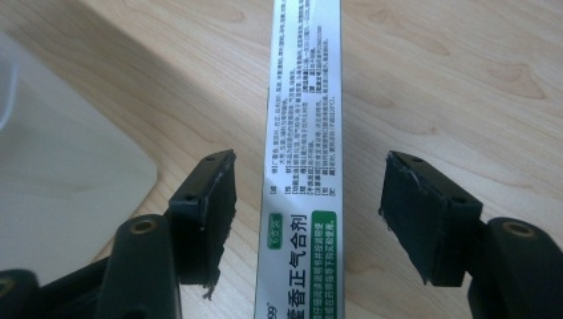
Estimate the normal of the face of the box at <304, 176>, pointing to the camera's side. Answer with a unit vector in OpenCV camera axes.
[-0.08, -0.25, -0.96]
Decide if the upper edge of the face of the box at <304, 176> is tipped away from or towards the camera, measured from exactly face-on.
Away.
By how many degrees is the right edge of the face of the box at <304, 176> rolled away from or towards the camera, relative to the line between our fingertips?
5 degrees towards.
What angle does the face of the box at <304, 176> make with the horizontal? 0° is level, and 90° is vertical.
0 degrees.
